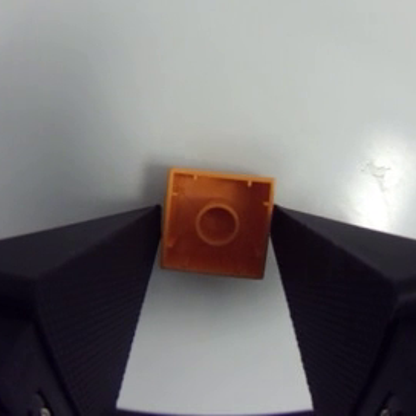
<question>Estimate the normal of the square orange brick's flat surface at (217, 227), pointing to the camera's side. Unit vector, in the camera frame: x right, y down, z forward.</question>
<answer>[-0.07, 0.19, -0.98]</answer>
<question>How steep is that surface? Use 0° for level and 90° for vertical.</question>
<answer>3°</answer>
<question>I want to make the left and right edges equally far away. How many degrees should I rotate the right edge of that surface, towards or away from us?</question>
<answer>turn it away from us by 3°</answer>
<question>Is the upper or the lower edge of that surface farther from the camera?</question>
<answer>the lower edge</answer>
